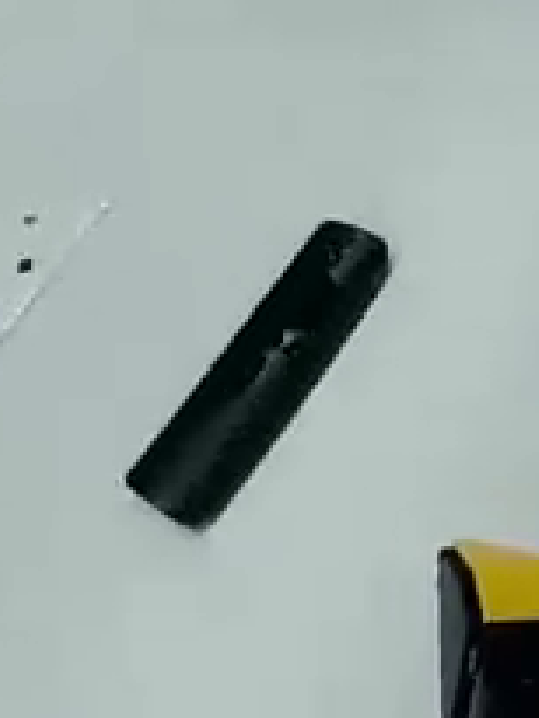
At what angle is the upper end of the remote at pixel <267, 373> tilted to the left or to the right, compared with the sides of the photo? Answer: 35° to the right
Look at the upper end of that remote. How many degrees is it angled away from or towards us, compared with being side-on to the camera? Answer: 14° away from us
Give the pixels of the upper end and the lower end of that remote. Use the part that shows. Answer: <364, 226> and <164, 516>
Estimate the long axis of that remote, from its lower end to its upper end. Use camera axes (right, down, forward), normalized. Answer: [0.54, -0.80, 0.25]
